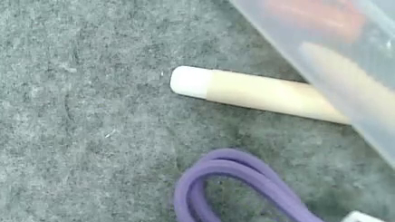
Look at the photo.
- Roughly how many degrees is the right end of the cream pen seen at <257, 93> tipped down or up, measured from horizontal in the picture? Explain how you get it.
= Ends: right <354, 111>; left <171, 77>
Result: down by 10°
